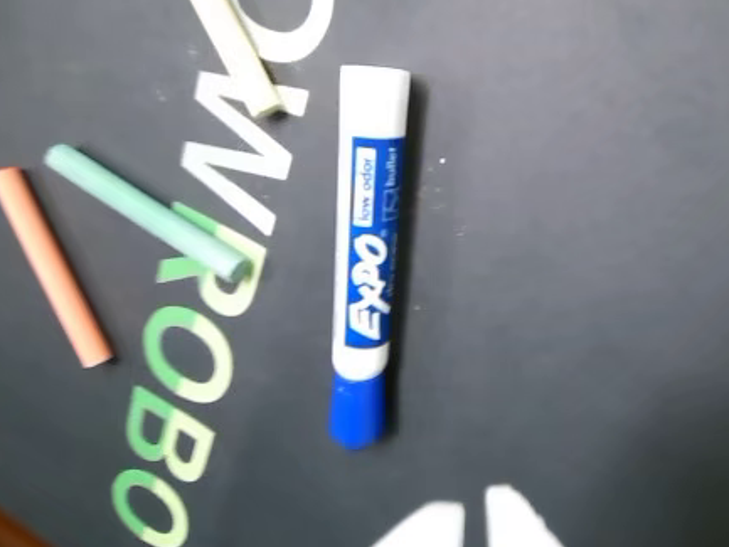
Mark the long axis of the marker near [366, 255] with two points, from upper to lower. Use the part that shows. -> [374, 66] and [356, 448]
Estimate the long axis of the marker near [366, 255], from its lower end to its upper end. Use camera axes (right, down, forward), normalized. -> [0.04, -0.92, -0.38]
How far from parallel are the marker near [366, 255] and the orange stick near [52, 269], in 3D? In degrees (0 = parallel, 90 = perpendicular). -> 28°
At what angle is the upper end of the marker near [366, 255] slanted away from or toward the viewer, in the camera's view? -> 23° toward
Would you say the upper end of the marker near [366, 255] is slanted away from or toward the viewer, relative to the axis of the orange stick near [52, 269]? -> Toward
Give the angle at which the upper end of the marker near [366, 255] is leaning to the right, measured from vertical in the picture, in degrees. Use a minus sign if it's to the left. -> 3
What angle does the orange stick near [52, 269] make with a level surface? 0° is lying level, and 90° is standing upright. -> 0°
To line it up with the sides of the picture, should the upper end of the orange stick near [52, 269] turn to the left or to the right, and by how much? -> Turn it 27° right
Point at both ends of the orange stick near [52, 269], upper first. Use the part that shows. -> [2, 169] and [100, 364]
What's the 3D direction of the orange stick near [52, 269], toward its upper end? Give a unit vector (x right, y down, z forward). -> [-0.38, -0.91, -0.14]
